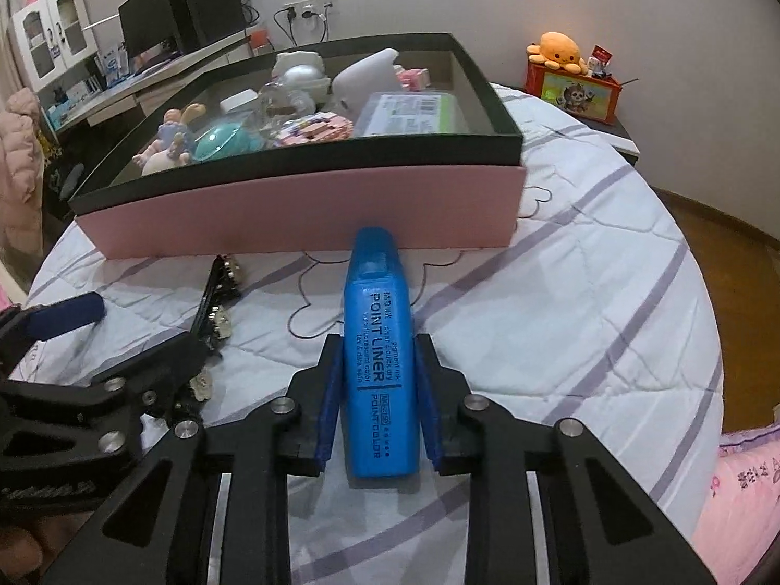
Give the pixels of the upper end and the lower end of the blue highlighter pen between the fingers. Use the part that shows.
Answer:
(x=370, y=227) and (x=387, y=476)
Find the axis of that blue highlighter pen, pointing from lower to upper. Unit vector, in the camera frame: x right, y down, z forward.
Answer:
x=-0.08, y=-0.86, z=0.50
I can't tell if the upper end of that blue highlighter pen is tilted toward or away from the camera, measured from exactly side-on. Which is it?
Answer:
Away.
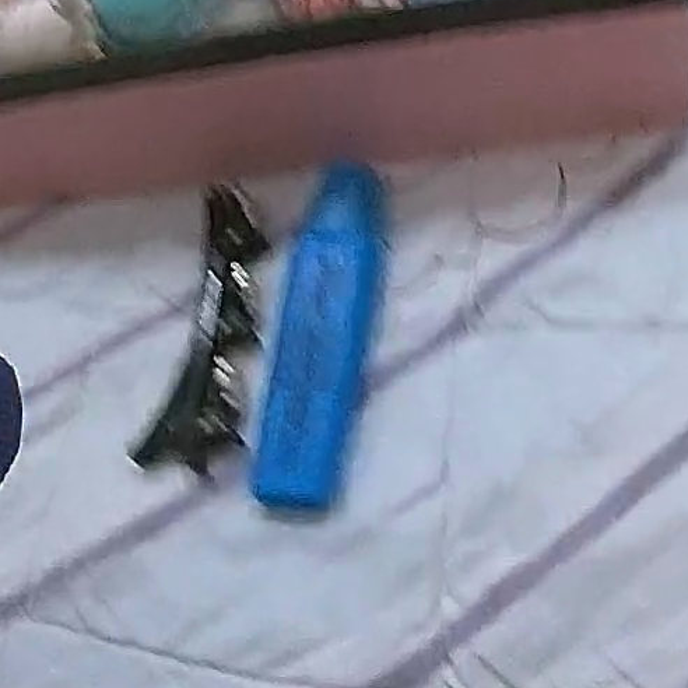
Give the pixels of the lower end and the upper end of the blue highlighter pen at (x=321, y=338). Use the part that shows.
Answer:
(x=290, y=512) and (x=353, y=163)
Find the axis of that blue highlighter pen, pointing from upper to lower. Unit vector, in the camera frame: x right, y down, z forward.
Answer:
x=-0.15, y=0.89, z=-0.43
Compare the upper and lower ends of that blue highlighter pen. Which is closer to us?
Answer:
Lower.
